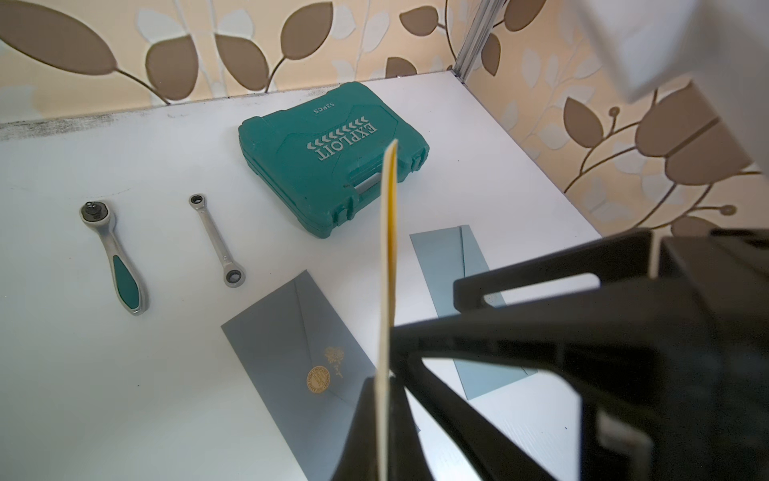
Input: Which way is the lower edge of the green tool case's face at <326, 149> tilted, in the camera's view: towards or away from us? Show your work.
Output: Normal (right, down, forward): [0.23, -0.48, -0.84]
Result: Towards us
